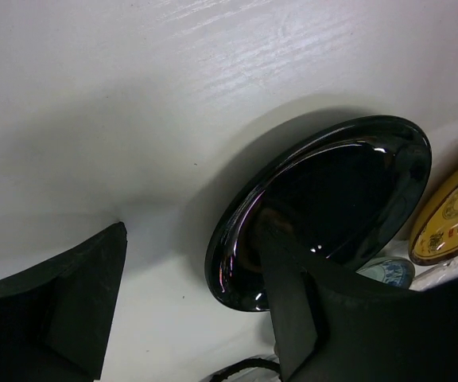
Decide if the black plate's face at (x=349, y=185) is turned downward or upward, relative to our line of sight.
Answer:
Down.
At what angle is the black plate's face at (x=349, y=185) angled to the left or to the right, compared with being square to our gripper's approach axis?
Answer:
Right by 18°.
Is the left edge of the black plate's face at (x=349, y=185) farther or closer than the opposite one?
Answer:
Closer.
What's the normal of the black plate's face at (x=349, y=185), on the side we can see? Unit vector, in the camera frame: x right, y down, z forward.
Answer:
x=0.36, y=0.58, z=-0.73
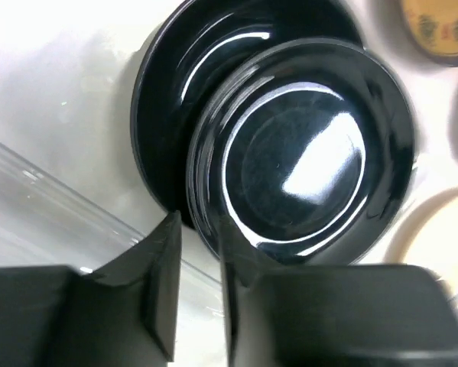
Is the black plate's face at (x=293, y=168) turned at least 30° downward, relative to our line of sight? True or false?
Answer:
False.
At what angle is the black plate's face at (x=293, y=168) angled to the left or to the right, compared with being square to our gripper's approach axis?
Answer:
Right by 17°.
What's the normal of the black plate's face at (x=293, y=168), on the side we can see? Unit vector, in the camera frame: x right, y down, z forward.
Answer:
x=0.29, y=0.27, z=-0.92
